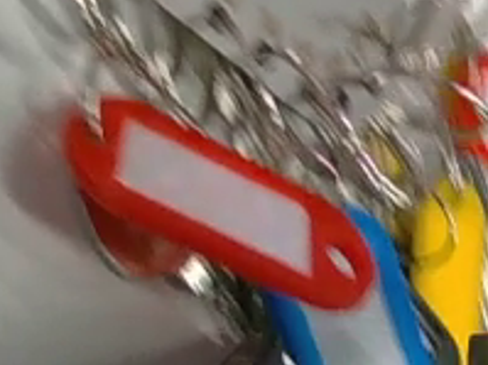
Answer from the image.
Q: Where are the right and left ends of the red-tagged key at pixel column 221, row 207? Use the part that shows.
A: column 369, row 289 and column 66, row 122
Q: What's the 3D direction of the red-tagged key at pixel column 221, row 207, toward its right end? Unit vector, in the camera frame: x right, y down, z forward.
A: (0.82, 0.47, 0.33)
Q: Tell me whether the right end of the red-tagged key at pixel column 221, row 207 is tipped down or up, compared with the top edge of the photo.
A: down
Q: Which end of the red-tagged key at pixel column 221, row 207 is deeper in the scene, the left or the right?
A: the right end
